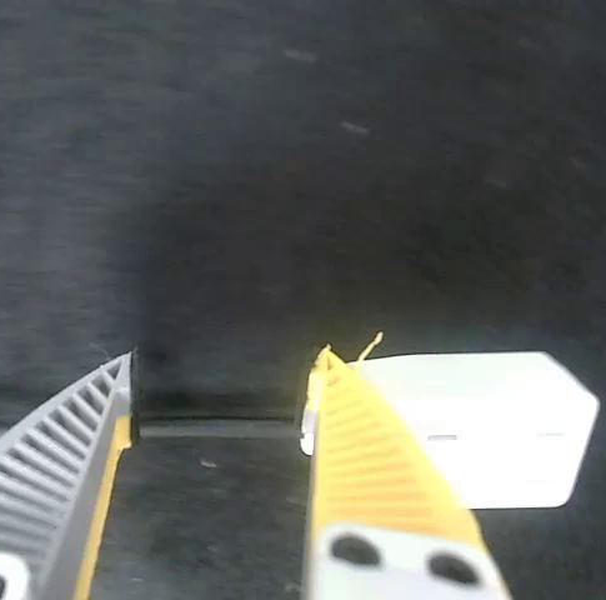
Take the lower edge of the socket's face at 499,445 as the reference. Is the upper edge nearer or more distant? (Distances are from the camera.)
nearer
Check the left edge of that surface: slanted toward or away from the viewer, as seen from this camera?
toward
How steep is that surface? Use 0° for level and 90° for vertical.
2 deg
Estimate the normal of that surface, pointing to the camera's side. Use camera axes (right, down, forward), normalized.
[0.26, 0.40, -0.88]
